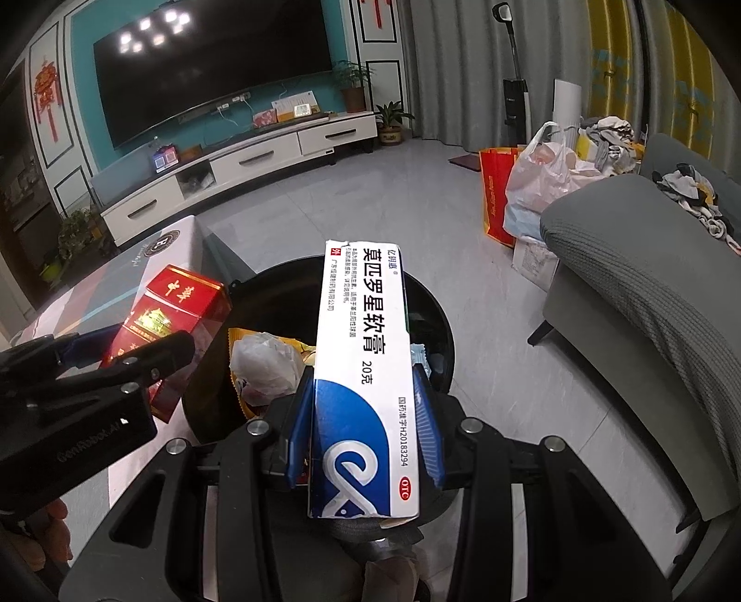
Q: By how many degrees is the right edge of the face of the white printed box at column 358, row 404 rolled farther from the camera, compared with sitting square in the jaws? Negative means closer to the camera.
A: 5
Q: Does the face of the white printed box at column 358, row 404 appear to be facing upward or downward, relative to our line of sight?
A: up
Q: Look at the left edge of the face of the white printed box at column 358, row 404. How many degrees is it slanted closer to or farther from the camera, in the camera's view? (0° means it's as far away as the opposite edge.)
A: closer by 4 degrees
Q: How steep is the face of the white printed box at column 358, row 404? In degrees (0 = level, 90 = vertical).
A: 16 degrees
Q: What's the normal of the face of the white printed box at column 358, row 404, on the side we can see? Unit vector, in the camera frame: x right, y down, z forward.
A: x=0.10, y=-0.57, z=-0.81
